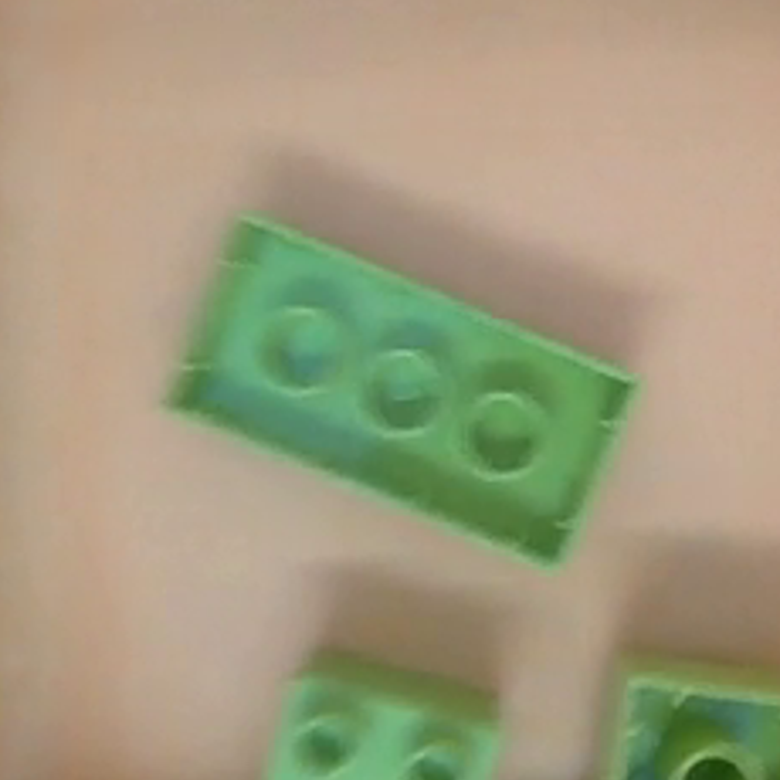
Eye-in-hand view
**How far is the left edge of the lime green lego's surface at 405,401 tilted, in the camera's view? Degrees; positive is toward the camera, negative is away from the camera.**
-7

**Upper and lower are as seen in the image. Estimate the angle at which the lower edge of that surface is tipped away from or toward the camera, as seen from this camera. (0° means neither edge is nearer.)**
4° away

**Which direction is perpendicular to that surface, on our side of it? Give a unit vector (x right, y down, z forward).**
[-0.14, 0.06, -0.99]

